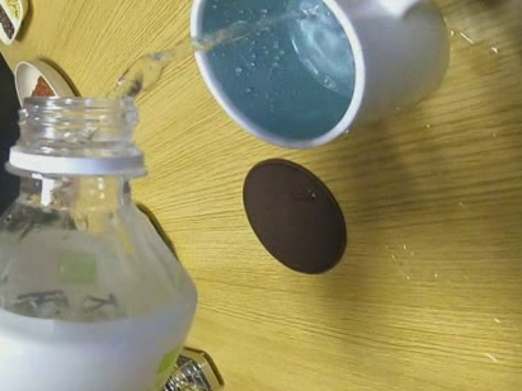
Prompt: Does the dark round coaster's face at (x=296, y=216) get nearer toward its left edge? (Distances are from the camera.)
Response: No.

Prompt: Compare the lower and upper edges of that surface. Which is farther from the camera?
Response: Lower.

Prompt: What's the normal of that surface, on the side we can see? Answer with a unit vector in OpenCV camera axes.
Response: [-0.65, 0.37, -0.66]

